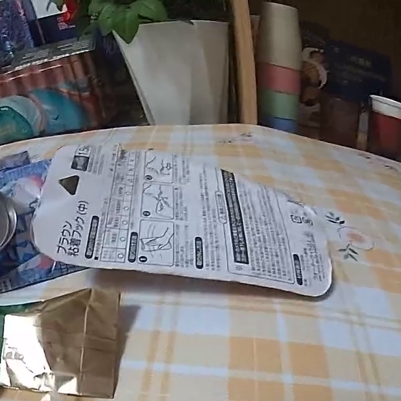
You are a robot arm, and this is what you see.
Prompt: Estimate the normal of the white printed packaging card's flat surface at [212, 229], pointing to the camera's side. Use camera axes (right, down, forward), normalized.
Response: x=0.15, y=-0.74, z=-0.65

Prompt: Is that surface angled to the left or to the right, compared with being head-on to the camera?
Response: right

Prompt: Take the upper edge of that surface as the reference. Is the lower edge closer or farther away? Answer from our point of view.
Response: closer

